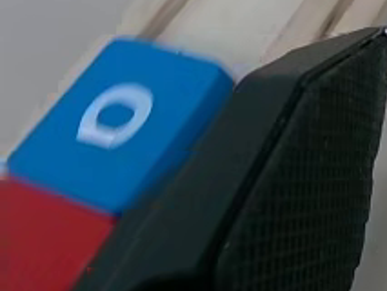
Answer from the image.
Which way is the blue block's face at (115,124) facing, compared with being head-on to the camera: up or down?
Up
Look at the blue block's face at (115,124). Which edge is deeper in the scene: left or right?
Left
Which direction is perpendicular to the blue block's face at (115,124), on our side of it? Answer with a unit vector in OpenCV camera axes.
(-0.51, -0.51, -0.69)
